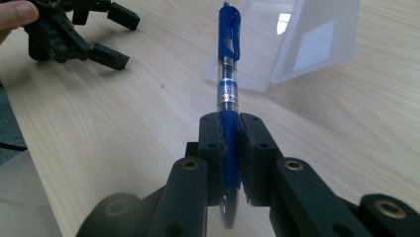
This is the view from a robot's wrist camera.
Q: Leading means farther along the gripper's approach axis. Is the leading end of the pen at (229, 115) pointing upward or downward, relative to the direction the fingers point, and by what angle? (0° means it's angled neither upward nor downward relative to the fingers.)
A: Upward by 50°.
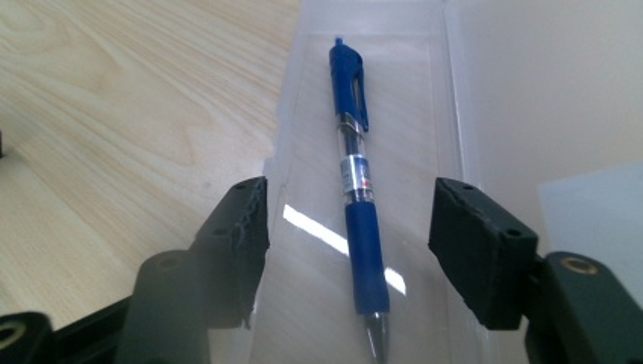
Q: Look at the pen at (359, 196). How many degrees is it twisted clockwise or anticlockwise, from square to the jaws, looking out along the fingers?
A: Anticlockwise by 4°.
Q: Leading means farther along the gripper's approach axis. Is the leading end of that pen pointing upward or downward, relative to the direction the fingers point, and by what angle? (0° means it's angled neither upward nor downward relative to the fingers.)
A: Upward by 46°.
